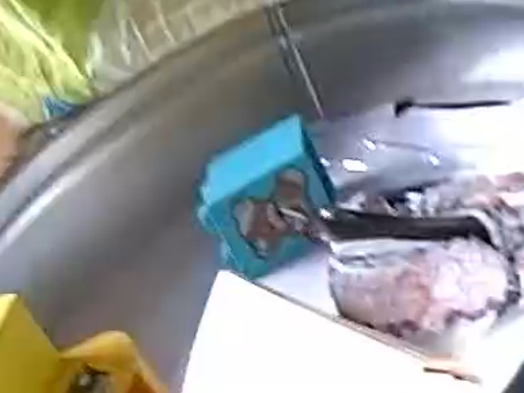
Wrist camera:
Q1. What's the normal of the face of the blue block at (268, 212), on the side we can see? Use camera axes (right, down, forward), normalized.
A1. (-0.03, 0.42, -0.91)

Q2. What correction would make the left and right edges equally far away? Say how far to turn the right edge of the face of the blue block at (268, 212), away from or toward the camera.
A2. Turn it away from the camera by 1 degree.

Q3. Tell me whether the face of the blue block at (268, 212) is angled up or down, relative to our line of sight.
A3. Down.

